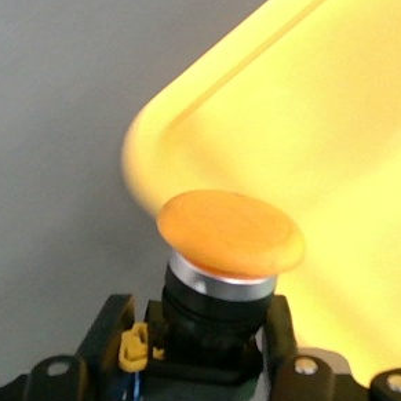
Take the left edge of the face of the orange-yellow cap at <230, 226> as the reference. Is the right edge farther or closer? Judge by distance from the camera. farther
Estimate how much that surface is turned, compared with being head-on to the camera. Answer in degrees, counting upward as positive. 60
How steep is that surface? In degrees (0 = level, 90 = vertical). 87°
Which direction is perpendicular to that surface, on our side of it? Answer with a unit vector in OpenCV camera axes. (0.16, -0.87, -0.47)
